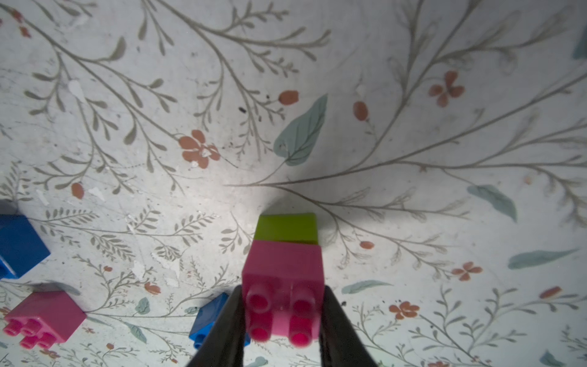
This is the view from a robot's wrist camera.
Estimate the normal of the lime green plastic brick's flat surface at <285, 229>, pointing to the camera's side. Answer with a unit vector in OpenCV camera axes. x=-0.01, y=-0.90, z=-0.43
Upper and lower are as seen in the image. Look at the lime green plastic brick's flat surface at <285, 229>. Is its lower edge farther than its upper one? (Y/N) N
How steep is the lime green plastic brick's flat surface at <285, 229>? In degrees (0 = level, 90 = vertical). 87 degrees
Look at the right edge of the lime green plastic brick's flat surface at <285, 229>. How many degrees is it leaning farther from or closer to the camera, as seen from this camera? 2 degrees closer
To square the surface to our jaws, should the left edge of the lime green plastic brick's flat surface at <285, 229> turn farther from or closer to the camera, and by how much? Turn it 2 degrees closer to the camera
